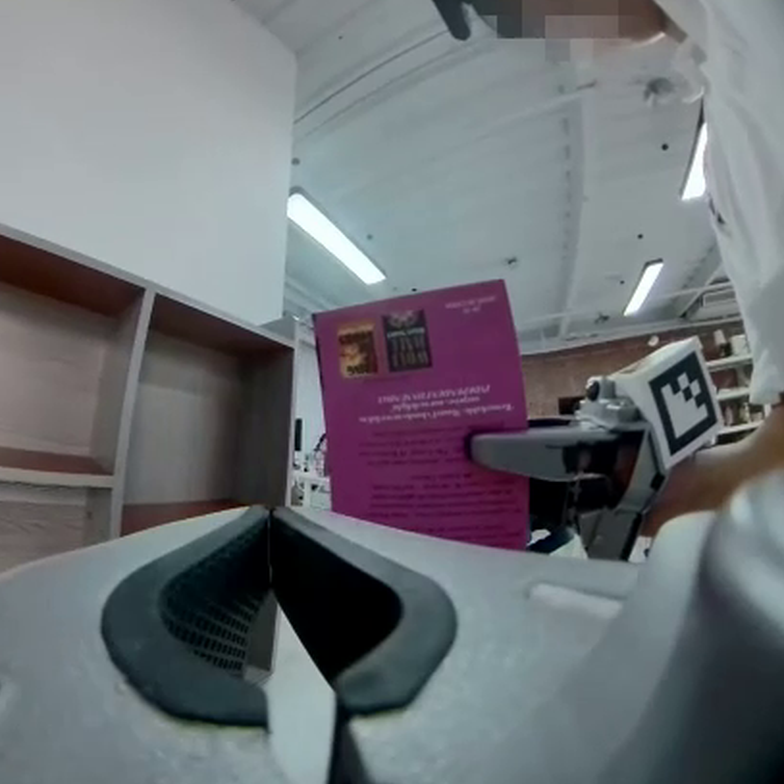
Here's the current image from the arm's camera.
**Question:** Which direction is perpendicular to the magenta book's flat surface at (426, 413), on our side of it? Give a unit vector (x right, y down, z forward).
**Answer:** (-0.11, -0.02, -0.99)

